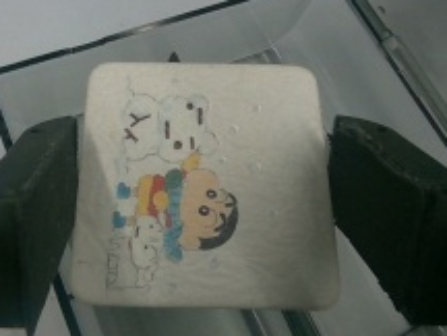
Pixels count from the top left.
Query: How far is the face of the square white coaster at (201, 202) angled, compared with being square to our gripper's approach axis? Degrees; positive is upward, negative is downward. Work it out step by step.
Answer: Normal (right, down, forward): (0.12, -0.25, -0.96)
Fingers: (-0.13, -0.39, 0.91)
Result: 37
